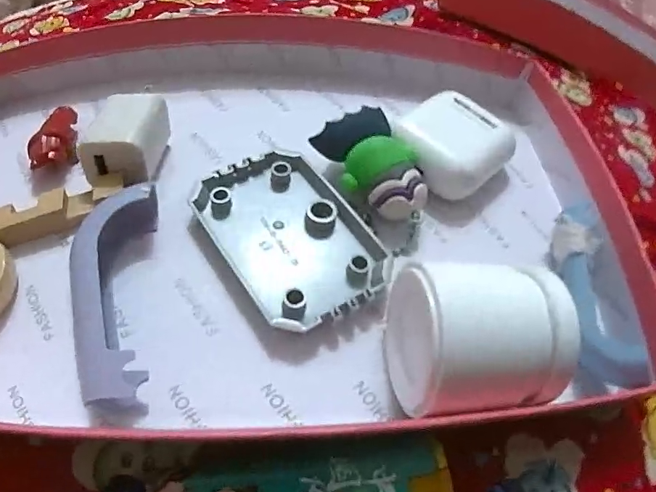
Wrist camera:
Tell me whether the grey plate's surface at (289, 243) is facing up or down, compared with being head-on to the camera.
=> Up
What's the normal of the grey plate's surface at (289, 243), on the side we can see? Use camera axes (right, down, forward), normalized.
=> x=0.12, y=-0.56, z=-0.82
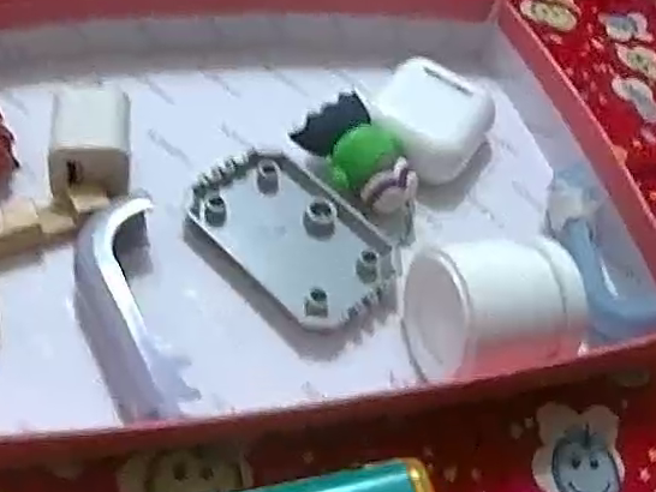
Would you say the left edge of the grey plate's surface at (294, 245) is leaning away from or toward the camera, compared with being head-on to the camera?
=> Toward the camera
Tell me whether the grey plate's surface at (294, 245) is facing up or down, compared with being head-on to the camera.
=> Up
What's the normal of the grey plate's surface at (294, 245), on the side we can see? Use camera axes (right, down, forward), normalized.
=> x=0.18, y=-0.58, z=-0.79
